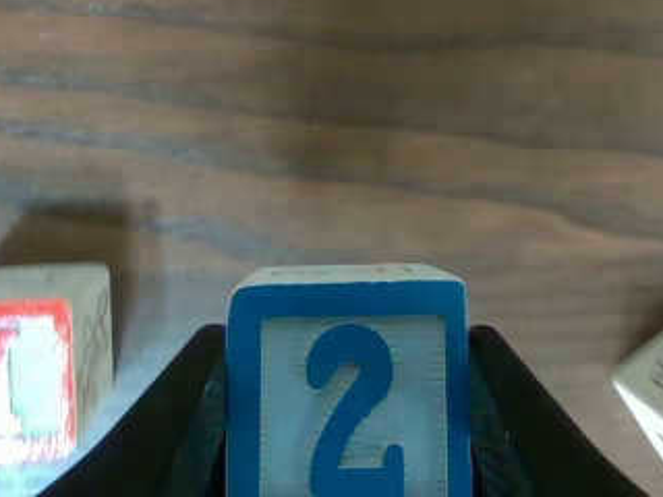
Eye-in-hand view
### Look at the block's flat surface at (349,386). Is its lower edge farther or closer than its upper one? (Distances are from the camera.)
Farther

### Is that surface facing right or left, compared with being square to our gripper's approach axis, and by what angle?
6 degrees right

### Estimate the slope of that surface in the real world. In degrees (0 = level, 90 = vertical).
7 degrees

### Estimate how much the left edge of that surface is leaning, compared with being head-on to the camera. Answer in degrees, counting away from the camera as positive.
-6

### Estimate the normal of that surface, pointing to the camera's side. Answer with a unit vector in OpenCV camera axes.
x=0.07, y=0.07, z=-0.99

